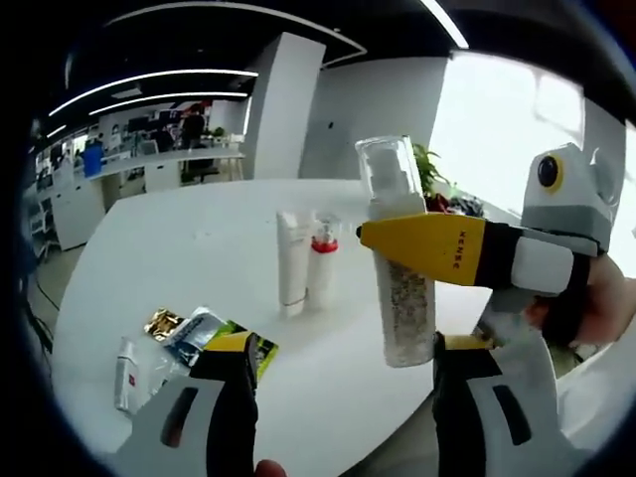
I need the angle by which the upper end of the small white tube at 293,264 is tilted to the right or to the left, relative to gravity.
2 deg left
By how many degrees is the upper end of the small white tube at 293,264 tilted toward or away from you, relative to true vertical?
1 deg away
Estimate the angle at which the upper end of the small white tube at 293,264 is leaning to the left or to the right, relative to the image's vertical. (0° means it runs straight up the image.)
3 deg right
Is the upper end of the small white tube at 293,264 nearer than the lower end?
yes
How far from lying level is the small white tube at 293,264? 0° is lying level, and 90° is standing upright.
88 deg
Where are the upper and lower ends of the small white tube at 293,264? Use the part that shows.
296,211 and 291,316
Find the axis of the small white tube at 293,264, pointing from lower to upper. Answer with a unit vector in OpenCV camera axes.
[0.11, -0.89, -0.45]
